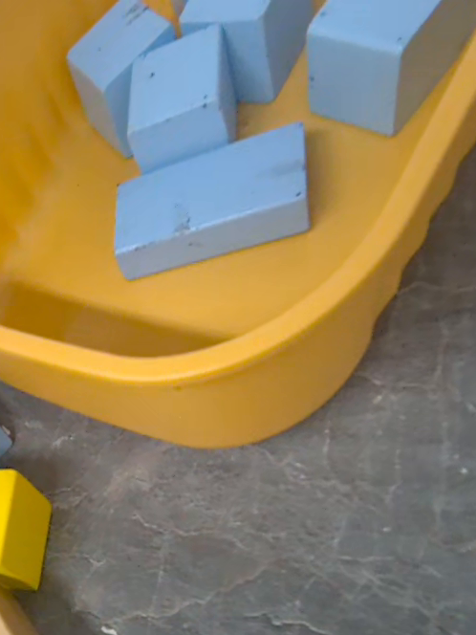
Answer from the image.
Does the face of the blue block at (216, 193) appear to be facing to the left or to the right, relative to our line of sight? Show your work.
Normal (right, down, forward): (-0.20, -0.56, -0.80)
Result: Left

